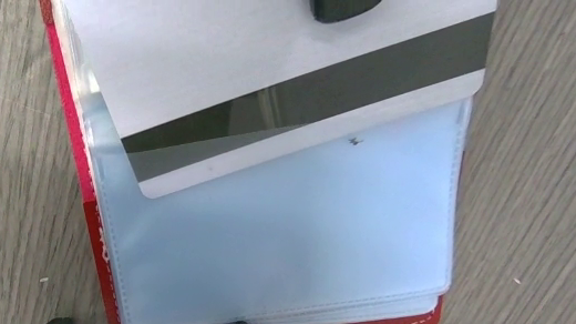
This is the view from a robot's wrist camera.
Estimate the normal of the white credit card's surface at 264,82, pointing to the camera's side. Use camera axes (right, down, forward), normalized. [0.27, 0.28, -0.92]
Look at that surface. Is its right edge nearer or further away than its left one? further away
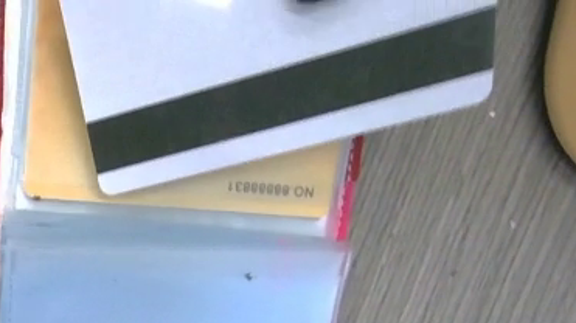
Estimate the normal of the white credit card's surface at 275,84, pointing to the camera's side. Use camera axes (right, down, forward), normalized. [0.18, 0.14, -0.97]
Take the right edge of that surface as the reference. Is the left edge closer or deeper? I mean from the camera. closer
